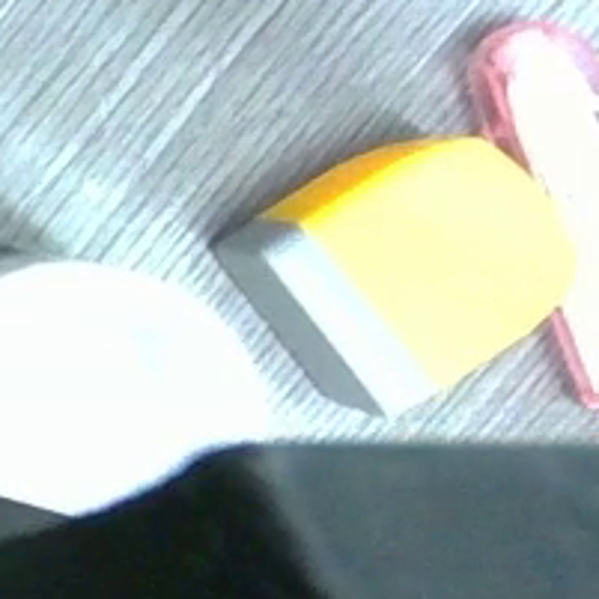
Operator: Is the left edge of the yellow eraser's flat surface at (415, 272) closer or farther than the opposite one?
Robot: closer
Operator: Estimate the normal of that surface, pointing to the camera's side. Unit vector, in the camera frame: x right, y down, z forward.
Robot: (0.48, 0.09, -0.87)
